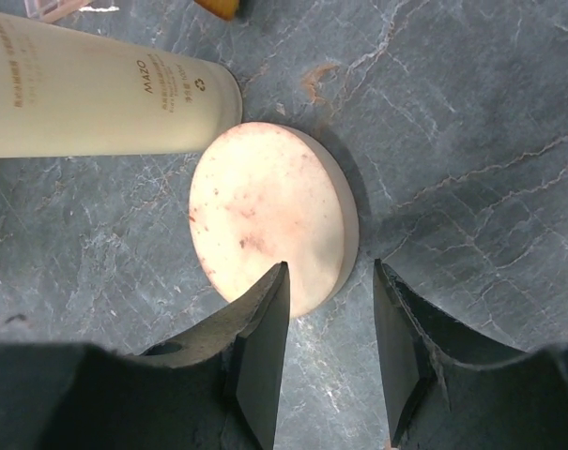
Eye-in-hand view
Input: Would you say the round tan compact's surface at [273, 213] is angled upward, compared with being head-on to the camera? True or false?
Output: False.
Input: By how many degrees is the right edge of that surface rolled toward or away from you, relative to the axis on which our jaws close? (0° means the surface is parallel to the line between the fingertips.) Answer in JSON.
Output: {"direction": "toward", "degrees": 30}
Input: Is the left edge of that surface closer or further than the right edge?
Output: Further.
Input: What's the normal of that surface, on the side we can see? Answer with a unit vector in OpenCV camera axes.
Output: [-0.60, 0.17, -0.78]
